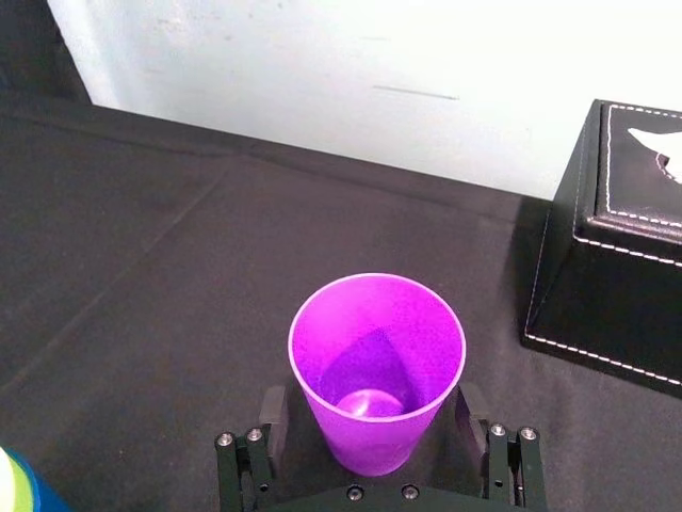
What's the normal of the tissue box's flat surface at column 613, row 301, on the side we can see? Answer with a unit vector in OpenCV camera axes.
[-0.42, 0.65, -0.63]
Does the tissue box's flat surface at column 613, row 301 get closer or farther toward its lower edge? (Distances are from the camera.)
Farther
